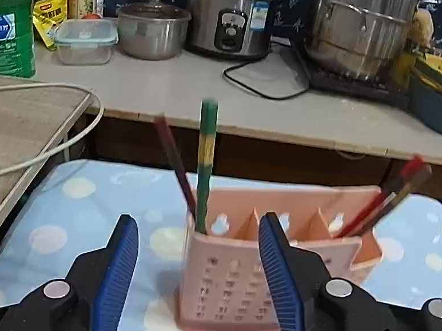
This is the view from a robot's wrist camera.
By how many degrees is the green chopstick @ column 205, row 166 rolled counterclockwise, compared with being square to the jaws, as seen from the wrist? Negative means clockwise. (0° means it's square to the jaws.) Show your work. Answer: Ends: lower column 199, row 233; upper column 210, row 98
Axis, upper to lower (right, down, forward): [-0.09, 0.74, 0.66]
Fingers: [-0.08, -0.36, 0.93]
Result: -2
